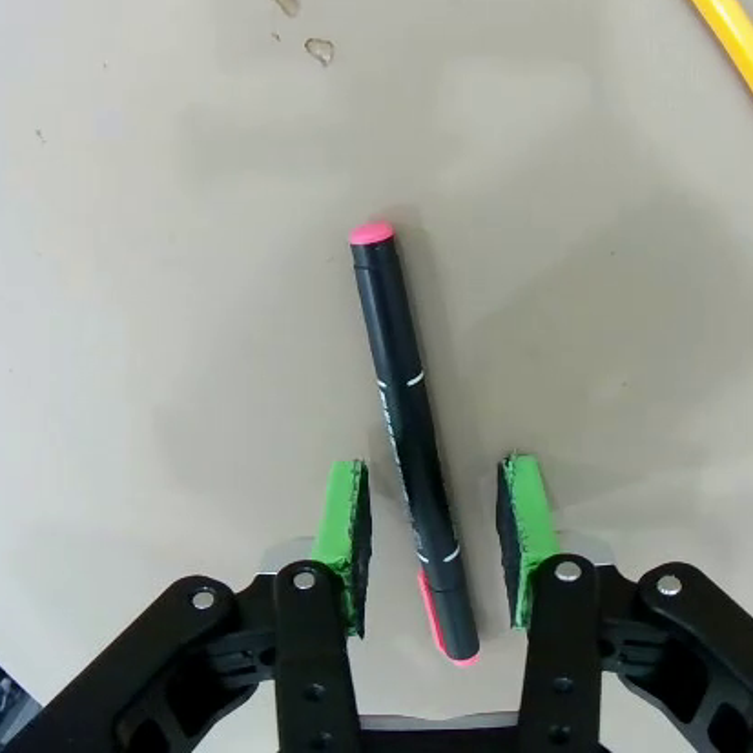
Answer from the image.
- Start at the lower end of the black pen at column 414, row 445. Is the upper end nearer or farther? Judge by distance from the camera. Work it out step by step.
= Ends: upper column 368, row 224; lower column 462, row 665
Axis, lower to upper (right, down, forward): x=-0.20, y=-0.89, z=-0.42
Result: Nearer.
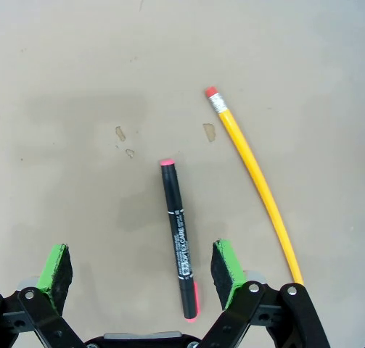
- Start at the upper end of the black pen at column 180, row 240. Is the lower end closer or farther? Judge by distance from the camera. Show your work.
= Ends: lower column 192, row 321; upper column 166, row 159
Axis, upper to lower (right, down, forward): x=0.17, y=0.96, z=0.20
Result: Farther.
